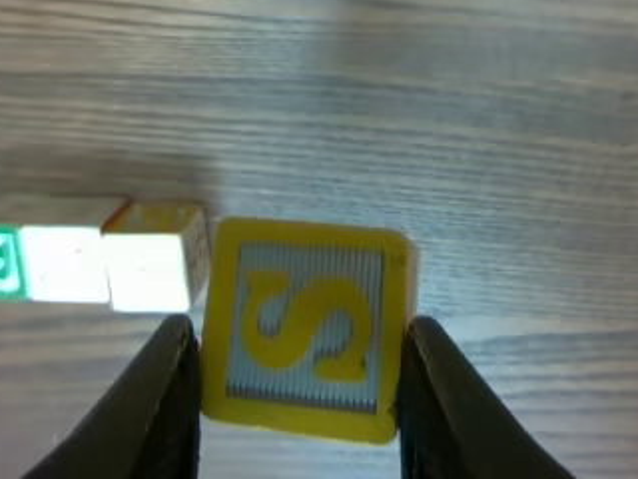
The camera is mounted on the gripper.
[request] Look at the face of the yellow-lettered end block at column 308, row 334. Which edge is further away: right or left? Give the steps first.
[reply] Normal (right, down, forward): (-0.15, -0.05, -0.99)
Result: the left edge
